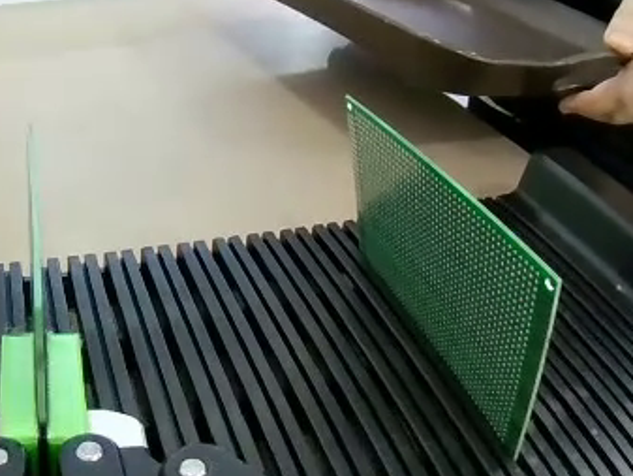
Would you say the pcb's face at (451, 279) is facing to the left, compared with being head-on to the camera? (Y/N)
Y
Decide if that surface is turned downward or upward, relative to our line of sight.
Down.
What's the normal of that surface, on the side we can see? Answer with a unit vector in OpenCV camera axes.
[-0.90, 0.33, -0.29]
